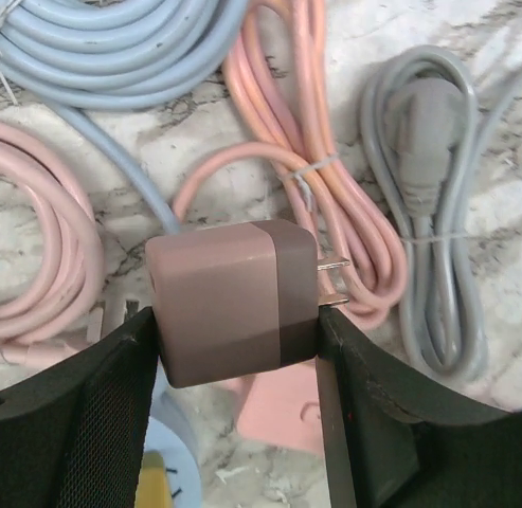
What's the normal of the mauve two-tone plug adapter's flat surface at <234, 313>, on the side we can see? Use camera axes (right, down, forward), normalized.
[0.18, 0.35, -0.92]
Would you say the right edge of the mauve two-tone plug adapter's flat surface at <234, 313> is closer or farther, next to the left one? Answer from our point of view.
farther
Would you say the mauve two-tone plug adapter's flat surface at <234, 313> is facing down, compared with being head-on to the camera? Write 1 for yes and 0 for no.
1
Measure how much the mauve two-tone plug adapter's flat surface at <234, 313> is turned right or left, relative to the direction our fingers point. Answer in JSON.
{"direction": "right", "degrees": 11}
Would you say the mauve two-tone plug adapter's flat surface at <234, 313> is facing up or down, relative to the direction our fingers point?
up
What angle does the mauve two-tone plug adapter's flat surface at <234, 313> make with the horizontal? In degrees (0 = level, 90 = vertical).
9°
